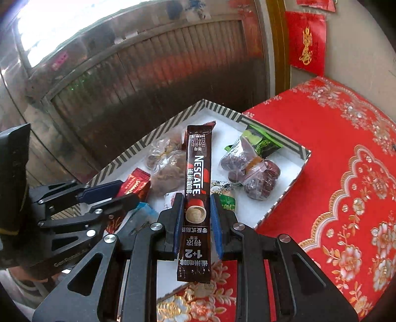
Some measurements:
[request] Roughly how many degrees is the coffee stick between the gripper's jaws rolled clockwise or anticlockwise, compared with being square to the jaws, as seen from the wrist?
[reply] 3° clockwise
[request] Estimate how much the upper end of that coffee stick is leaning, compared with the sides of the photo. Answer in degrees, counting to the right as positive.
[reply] 2
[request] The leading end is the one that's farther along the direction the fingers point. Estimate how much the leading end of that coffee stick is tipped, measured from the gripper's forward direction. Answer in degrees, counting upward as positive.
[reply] 46
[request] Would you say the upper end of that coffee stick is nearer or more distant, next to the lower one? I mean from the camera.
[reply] more distant
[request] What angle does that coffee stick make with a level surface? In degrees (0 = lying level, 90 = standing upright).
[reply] 9°
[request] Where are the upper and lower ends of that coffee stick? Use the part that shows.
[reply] (x=199, y=122) and (x=194, y=283)
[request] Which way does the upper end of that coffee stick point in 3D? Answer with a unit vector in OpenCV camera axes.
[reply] (0.03, -0.87, 0.50)
